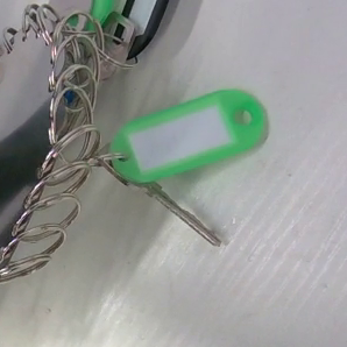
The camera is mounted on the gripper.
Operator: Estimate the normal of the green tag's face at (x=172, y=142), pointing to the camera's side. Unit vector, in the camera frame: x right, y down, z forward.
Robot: [-0.14, -0.08, -0.99]
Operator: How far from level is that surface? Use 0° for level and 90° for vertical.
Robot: 6 deg
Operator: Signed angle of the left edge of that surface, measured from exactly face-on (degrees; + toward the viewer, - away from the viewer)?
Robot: -9
